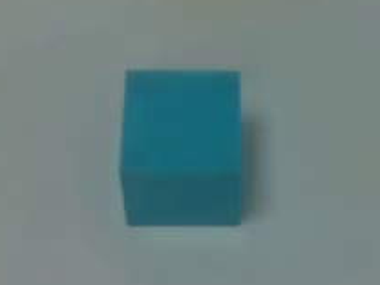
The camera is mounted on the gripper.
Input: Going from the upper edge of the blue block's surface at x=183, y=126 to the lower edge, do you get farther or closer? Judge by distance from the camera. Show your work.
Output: Normal (right, down, forward): x=0.02, y=-0.49, z=-0.87
Result: closer
